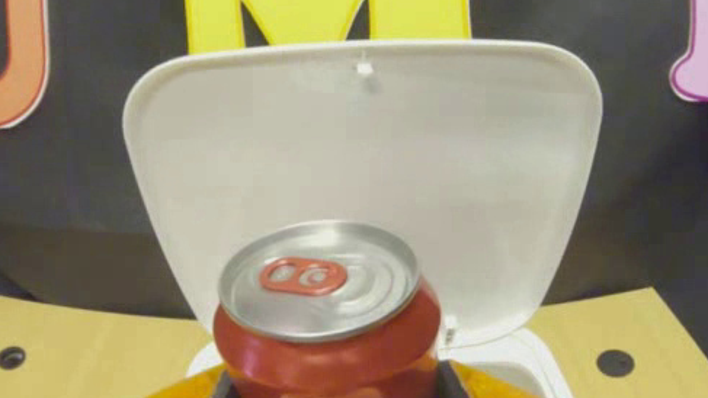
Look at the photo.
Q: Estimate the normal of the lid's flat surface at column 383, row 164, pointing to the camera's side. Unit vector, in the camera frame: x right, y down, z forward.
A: [0.02, 0.58, -0.82]
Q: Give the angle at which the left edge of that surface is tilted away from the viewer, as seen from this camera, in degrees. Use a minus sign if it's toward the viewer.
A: -5
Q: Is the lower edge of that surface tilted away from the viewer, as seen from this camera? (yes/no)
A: yes
